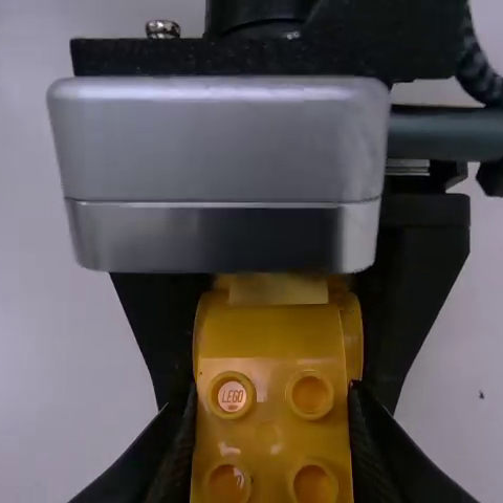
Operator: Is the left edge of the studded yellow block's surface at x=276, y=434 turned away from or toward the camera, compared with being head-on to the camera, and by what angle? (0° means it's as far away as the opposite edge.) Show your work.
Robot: Normal (right, down, forward): x=-0.10, y=-0.34, z=-0.93
Result: away from the camera by 2°
